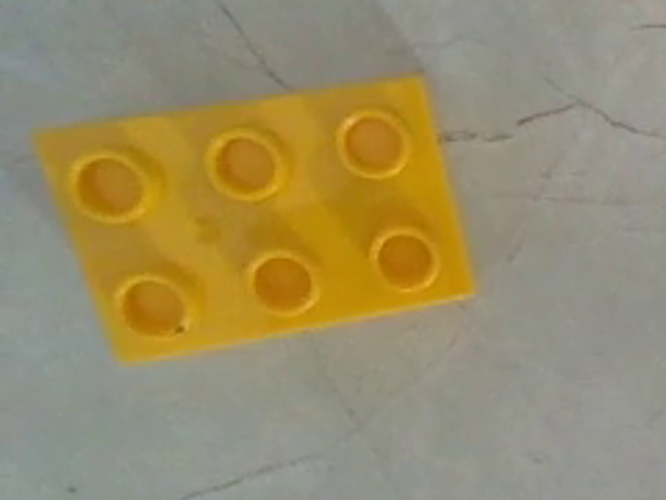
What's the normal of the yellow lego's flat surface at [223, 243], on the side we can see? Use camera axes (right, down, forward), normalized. [-0.11, 0.12, -0.99]
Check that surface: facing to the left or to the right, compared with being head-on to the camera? to the left
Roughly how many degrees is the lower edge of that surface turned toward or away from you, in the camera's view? away from me by 7°
